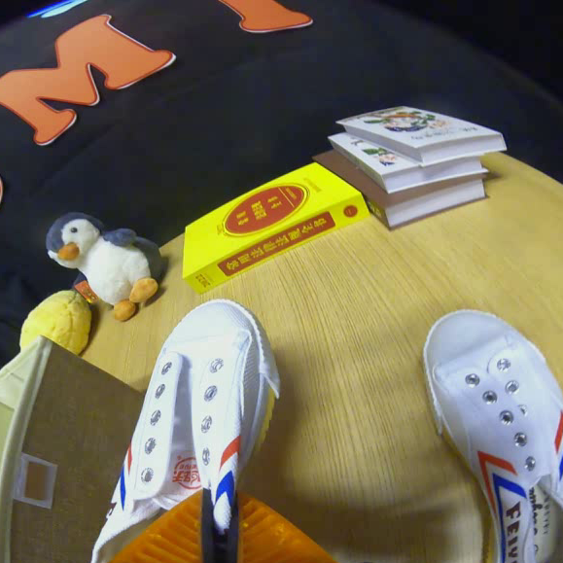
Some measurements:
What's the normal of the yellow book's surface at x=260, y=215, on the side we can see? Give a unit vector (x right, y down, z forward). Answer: x=-0.43, y=-0.66, z=-0.61
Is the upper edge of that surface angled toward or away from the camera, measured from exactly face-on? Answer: away
